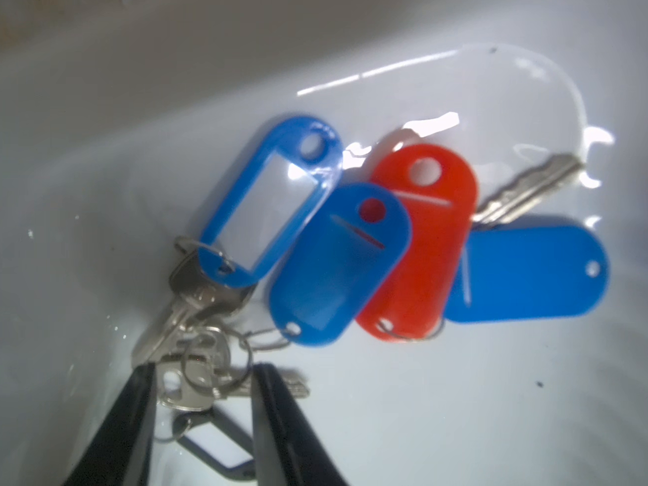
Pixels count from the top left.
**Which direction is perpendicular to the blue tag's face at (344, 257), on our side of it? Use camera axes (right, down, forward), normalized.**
[-0.01, 0.31, -0.95]

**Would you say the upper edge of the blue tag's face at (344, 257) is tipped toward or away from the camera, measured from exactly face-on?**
toward

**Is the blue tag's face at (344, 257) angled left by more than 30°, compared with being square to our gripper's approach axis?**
no

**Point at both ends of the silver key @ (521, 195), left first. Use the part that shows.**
(473, 228) and (578, 157)

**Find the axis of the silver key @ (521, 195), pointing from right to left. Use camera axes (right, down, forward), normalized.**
[-0.78, 0.60, 0.18]

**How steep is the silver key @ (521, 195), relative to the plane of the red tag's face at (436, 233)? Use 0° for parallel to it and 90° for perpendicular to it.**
6°

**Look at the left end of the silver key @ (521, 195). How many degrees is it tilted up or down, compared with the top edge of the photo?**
34° down

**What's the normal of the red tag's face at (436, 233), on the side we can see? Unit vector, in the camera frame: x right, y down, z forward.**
[0.19, 0.35, -0.92]

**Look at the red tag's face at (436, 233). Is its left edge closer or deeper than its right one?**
closer

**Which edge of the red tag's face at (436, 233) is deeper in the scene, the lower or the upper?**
lower

